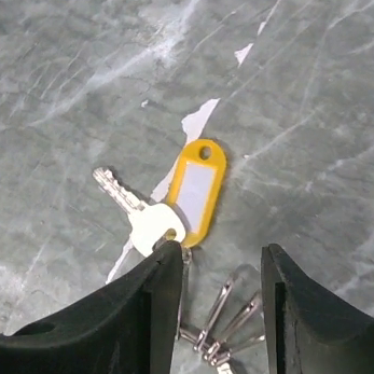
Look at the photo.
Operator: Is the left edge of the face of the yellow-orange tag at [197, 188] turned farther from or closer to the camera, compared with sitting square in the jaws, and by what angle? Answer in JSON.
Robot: {"direction": "farther", "degrees": 14}
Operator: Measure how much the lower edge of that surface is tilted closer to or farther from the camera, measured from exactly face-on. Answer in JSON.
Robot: {"direction": "closer", "degrees": 5}
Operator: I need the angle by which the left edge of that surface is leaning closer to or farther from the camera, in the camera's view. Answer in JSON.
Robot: {"direction": "farther", "degrees": 19}
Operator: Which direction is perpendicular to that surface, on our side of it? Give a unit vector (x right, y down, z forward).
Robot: [-0.35, -0.09, -0.93]
